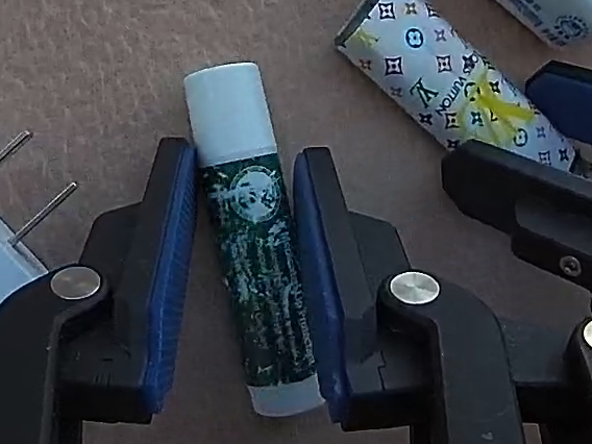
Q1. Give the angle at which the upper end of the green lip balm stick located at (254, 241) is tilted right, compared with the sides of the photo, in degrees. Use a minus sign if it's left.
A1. -11

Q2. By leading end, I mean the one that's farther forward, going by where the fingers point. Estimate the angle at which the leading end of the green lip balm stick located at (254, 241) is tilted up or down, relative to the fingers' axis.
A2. Up by 61°

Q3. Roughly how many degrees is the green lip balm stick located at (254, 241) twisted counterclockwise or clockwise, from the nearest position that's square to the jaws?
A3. Counterclockwise by 13°

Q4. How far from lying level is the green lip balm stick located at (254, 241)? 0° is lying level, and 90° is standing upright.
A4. 2°

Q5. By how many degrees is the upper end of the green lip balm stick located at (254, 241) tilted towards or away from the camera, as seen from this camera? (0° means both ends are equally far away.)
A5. Towards the camera by 9°

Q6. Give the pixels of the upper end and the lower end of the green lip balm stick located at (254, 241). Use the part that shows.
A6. (220, 65) and (291, 415)

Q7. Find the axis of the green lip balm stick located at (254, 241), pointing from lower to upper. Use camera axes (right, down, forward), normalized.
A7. [-0.19, -0.97, -0.13]

